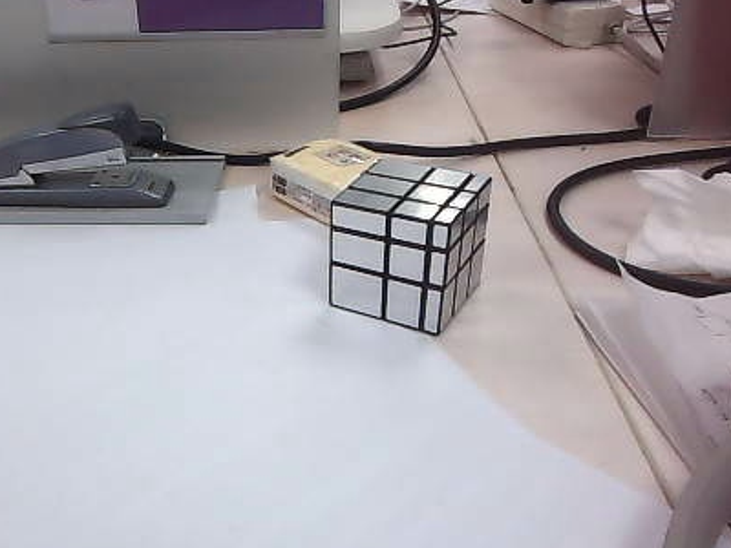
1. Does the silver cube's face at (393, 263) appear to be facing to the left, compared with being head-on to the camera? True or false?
True.
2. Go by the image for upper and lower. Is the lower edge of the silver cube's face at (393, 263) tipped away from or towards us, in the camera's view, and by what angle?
Away from us by 29°.
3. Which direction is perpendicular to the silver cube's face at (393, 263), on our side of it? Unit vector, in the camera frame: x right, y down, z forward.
(-0.43, 0.45, -0.78)
